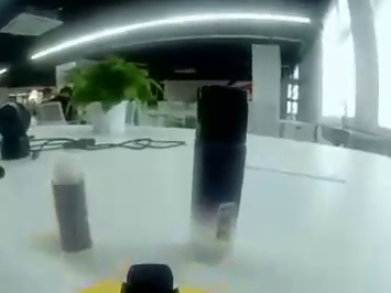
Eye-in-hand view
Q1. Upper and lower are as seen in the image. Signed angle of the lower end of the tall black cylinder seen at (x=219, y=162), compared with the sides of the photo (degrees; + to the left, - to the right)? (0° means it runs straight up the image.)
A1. 4

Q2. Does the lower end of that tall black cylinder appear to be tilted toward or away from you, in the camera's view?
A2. away

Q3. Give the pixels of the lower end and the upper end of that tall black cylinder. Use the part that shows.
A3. (x=211, y=239) and (x=223, y=85)

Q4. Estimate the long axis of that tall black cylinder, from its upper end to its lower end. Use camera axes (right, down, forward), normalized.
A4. (-0.05, 0.99, 0.16)

